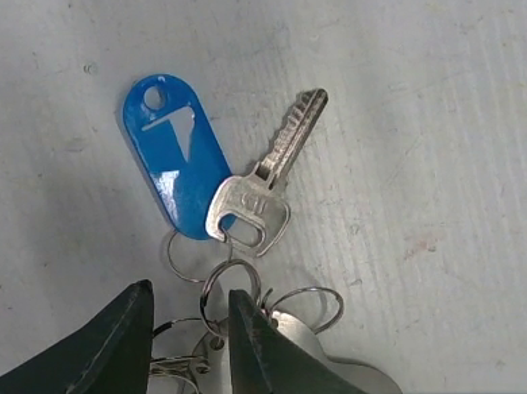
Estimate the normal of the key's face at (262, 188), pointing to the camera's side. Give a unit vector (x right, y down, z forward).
(0.34, 0.13, -0.93)
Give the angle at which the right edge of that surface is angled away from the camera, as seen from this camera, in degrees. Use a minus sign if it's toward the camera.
20
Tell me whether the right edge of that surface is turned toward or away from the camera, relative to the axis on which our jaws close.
Away from the camera
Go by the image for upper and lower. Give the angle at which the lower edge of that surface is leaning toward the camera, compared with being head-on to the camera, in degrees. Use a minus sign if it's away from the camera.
-7
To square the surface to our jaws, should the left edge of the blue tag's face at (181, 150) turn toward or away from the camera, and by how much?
Turn it away from the camera by 7 deg
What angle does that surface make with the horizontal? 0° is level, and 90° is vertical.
2 deg
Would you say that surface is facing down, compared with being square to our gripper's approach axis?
No
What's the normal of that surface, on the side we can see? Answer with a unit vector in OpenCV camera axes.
(0.22, 0.07, -0.97)
